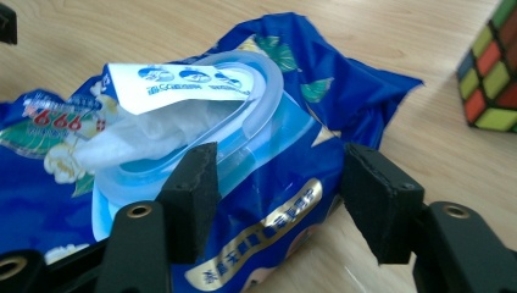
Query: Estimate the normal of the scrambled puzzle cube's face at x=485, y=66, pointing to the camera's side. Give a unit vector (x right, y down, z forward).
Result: x=-0.97, y=-0.16, z=0.19
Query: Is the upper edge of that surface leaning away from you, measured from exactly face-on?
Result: yes
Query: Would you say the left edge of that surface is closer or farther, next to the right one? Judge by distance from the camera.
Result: farther
